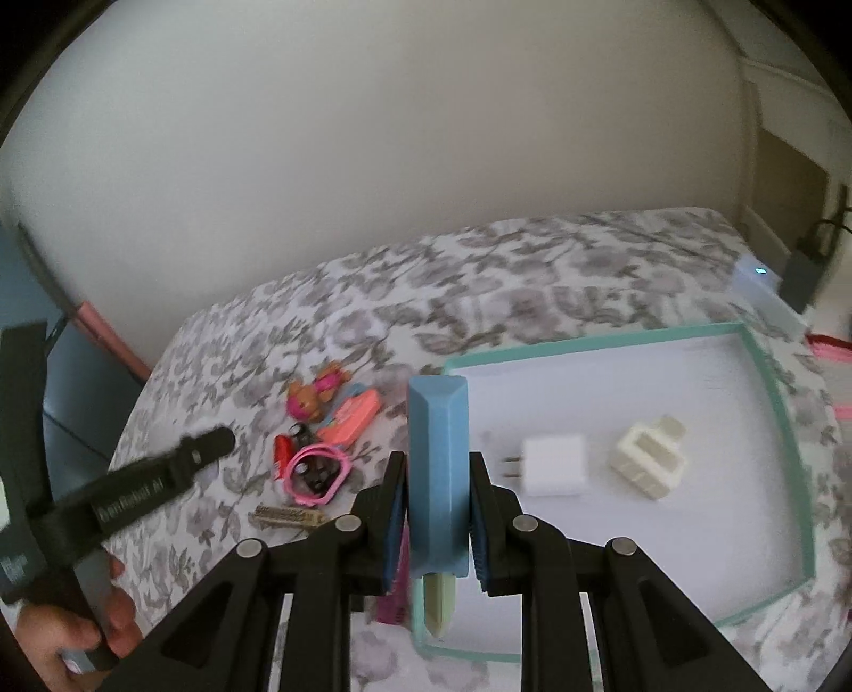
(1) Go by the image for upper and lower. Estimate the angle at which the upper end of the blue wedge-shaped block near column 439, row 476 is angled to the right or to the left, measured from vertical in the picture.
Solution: 0°
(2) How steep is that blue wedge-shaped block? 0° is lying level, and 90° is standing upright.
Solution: 25°
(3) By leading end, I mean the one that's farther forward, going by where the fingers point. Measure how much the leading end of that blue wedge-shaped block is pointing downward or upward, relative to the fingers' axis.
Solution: Upward by 65°
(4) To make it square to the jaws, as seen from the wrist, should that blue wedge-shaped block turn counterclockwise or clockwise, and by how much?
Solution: 0°
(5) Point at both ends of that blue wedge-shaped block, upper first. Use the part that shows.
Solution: column 438, row 375 and column 438, row 577
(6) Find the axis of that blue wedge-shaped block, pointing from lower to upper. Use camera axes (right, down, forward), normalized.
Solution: [0.00, -0.96, 0.26]
